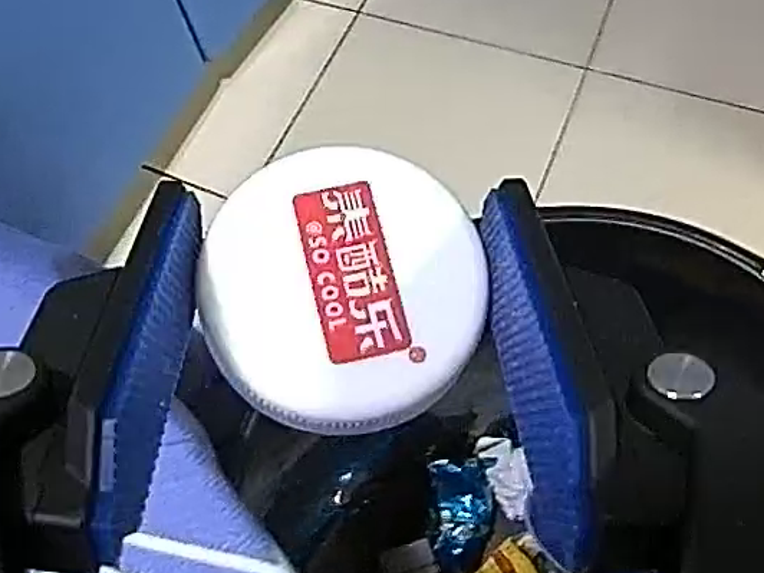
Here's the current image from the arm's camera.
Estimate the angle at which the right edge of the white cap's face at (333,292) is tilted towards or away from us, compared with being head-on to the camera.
Away by 2 degrees

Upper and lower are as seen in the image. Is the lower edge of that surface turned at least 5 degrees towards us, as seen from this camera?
Yes

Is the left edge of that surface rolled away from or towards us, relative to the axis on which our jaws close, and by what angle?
Towards by 1 degree

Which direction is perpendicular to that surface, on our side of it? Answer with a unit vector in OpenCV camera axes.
[0.08, -0.24, -0.97]

